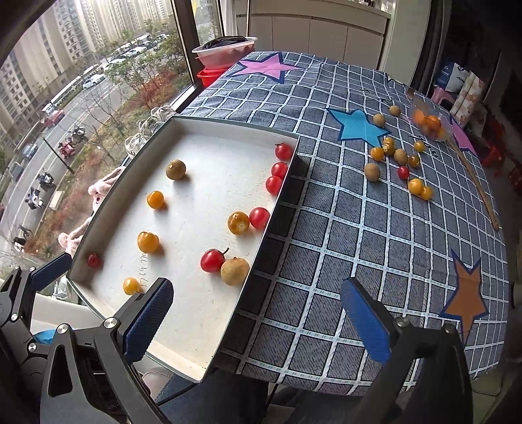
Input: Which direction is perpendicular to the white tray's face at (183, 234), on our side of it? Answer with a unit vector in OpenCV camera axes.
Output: (-0.01, -0.49, -0.87)
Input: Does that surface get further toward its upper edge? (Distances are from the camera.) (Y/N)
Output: Y
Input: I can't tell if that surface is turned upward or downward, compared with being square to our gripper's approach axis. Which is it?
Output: Up
